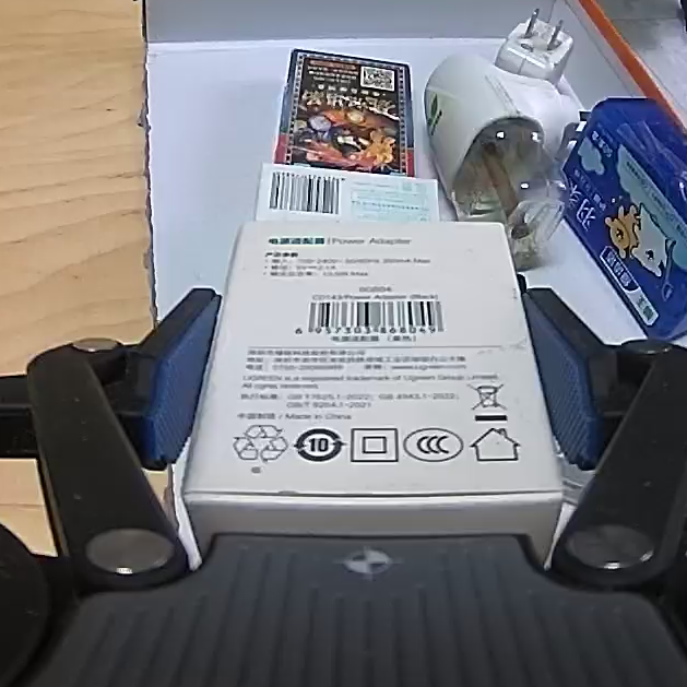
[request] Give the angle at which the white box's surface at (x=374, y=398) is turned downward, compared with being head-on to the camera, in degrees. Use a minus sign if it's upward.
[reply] -49
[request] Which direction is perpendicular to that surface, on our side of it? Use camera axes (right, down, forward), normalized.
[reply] x=-0.01, y=-0.79, z=-0.61
